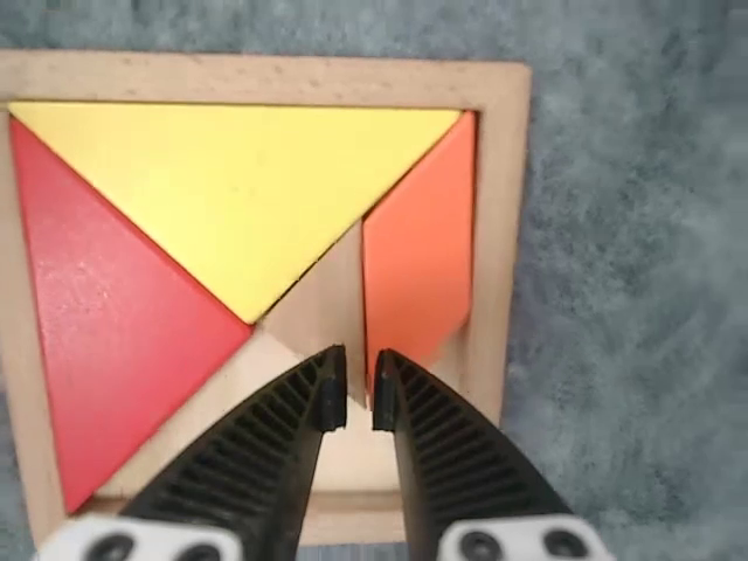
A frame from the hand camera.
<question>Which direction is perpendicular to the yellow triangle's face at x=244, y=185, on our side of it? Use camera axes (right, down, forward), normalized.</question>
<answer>x=0.03, y=0.21, z=-0.98</answer>
